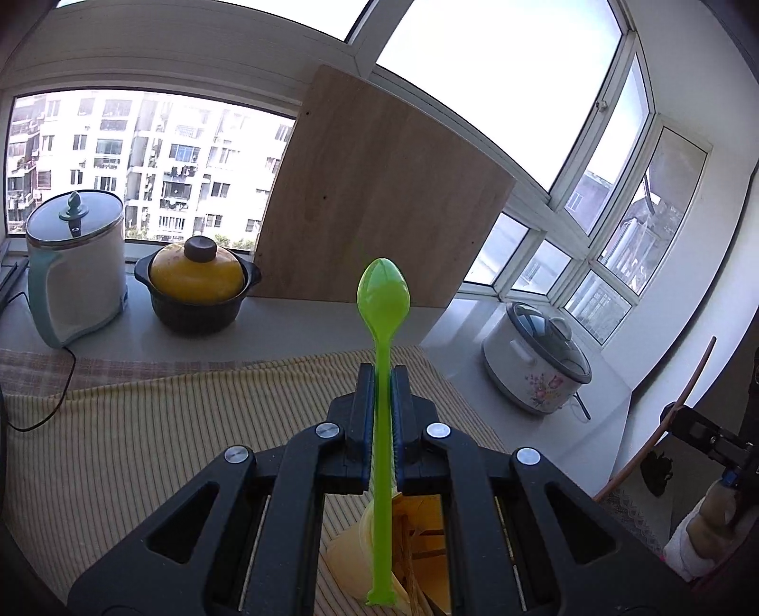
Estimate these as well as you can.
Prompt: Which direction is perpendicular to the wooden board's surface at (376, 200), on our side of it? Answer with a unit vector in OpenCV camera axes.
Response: [0.48, 0.60, -0.64]

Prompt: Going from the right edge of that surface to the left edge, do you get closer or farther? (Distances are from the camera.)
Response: Closer

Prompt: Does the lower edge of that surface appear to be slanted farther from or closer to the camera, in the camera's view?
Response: Farther

